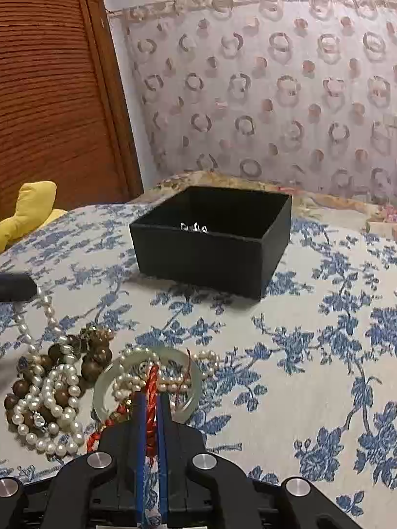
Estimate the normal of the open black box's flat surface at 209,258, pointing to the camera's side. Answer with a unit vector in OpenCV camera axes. (-0.44, 0.51, -0.74)
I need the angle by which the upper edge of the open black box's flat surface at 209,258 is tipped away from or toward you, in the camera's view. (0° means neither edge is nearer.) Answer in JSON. {"direction": "toward", "degrees": 33}
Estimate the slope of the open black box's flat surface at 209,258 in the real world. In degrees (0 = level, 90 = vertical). 89 deg
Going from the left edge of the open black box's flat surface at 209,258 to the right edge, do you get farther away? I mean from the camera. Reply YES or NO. NO
